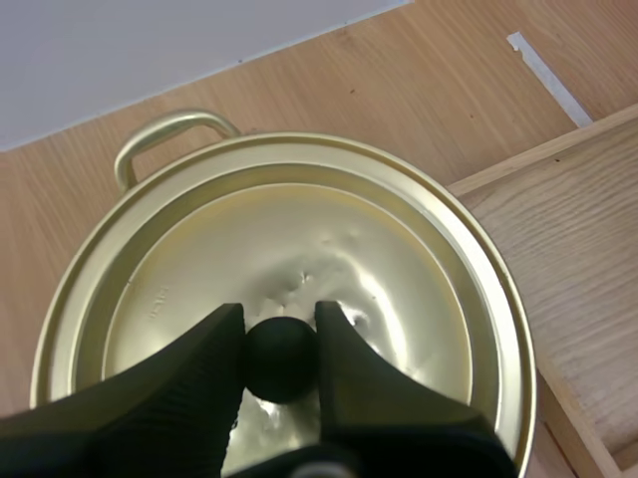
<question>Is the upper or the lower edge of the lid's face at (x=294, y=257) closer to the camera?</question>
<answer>The lower edge</answer>
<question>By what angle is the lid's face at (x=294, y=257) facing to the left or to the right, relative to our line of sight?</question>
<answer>3° to the left</answer>
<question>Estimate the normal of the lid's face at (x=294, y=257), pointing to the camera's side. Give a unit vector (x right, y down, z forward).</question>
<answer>x=0.00, y=-0.23, z=-0.97</answer>
